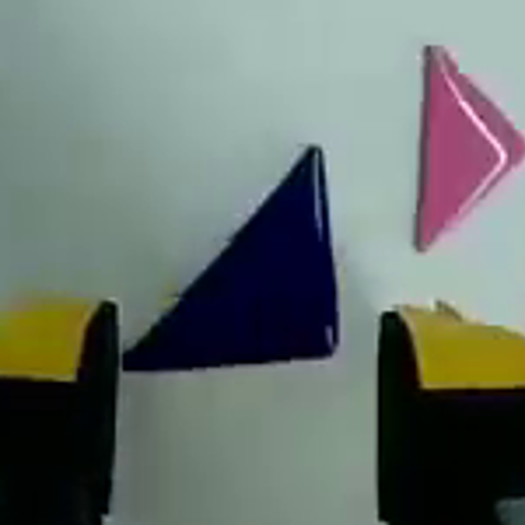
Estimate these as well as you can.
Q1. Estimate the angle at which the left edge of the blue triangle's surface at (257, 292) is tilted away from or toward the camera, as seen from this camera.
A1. 0°

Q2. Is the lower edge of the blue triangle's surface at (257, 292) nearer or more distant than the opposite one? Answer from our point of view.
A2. more distant

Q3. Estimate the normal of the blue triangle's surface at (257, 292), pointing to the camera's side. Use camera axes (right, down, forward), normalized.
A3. x=0.00, y=0.25, z=-0.97

